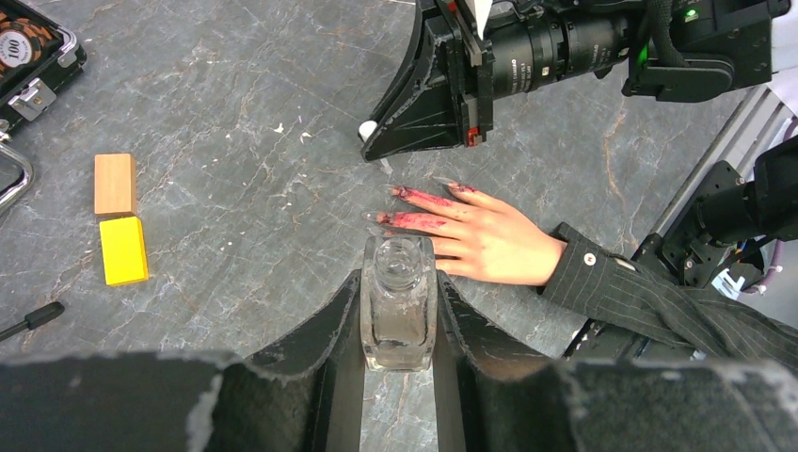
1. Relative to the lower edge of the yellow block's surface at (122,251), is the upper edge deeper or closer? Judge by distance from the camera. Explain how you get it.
Normal (right, down, forward): (0.33, -0.25, -0.91)
Result: deeper
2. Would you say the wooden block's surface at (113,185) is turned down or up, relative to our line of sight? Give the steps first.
Normal (right, down, forward): (0.29, -0.26, -0.92)
Result: up
